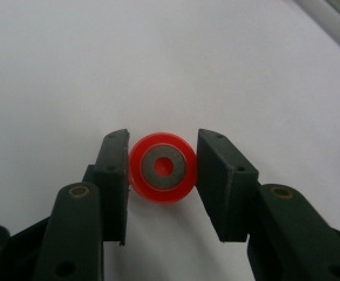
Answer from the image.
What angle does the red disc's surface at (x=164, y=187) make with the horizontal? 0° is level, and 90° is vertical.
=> 11 deg
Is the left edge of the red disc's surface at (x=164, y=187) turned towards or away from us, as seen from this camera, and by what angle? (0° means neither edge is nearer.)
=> towards by 5 deg
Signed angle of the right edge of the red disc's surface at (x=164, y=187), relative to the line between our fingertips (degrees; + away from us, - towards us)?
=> -1
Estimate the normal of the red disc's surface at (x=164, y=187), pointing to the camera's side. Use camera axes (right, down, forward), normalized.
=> [0.10, -0.08, -0.99]
